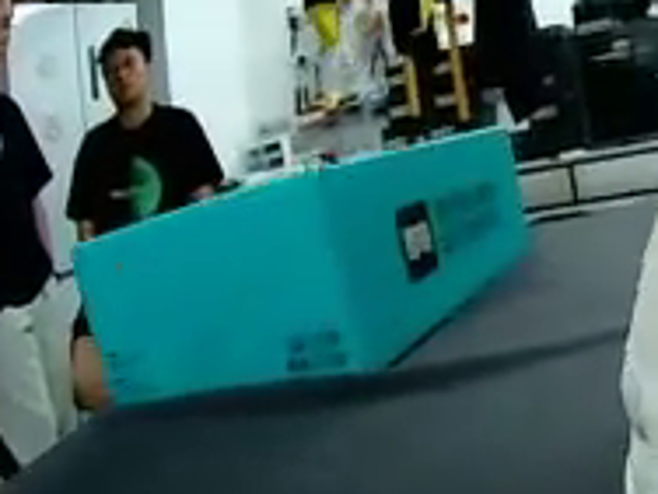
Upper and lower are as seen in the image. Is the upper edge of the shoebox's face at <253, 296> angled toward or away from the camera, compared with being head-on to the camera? toward the camera
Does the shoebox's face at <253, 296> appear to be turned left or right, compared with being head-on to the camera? left
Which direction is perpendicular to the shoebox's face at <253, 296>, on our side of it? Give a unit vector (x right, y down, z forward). x=-0.53, y=0.23, z=-0.81
